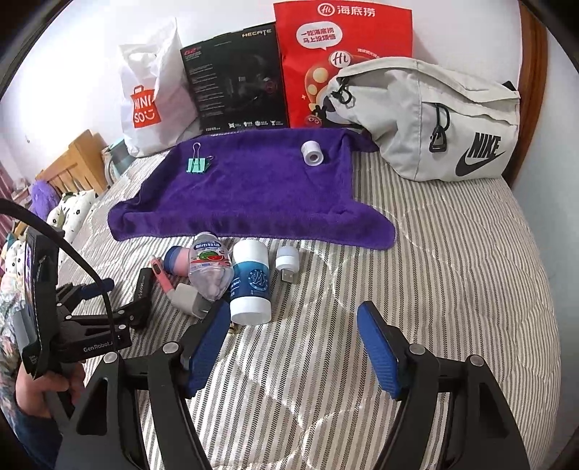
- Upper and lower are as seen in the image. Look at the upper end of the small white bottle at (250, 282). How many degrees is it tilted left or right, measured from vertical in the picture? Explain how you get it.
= Ends: upper (251, 239); lower (250, 324)
Result: 1 degree right
